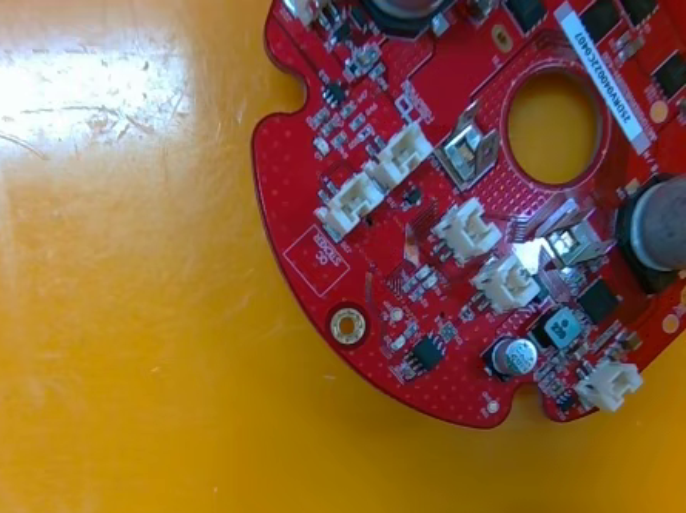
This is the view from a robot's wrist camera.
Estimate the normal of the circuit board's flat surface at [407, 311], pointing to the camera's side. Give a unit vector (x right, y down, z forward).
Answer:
(0.26, -0.15, -0.95)
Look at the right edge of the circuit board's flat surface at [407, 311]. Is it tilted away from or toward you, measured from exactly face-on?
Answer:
Away
